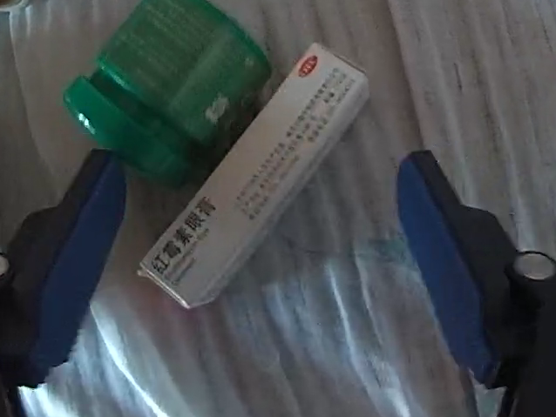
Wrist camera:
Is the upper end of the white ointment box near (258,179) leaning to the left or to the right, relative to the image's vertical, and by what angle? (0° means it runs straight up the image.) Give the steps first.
Ends: upper (343,57); lower (170,298)
Result: Right by 36 deg
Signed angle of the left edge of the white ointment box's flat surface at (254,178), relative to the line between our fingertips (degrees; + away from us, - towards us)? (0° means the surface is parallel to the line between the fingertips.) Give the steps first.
Normal (right, down, forward): (-0.12, -0.07, -0.99)
Line between the fingertips: (1.00, 0.00, 0.03)
Result: 9
